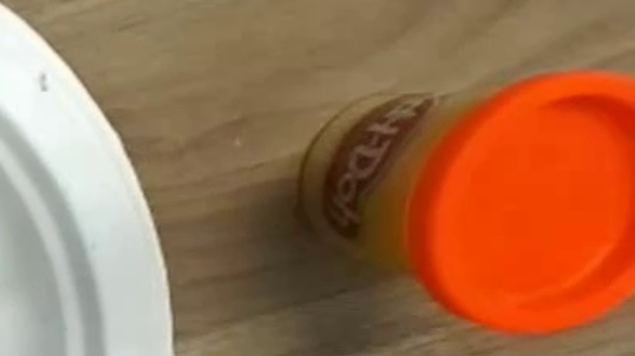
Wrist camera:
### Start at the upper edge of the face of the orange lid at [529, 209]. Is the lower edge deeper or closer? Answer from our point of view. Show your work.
Normal (right, down, forward): (0.59, 0.13, -0.80)
Result: deeper

